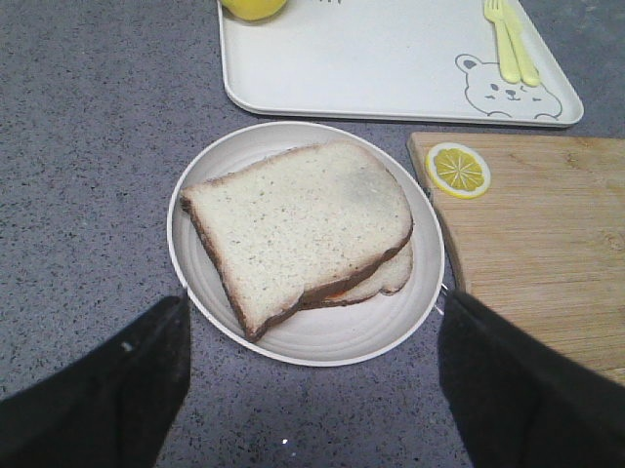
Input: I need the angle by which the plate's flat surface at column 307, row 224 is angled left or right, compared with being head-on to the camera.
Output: 7 degrees right
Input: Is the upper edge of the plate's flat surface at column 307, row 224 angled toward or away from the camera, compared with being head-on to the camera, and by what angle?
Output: 29 degrees away
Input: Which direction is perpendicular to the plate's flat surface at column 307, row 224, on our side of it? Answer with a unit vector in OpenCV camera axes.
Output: (0.11, -0.47, -0.87)
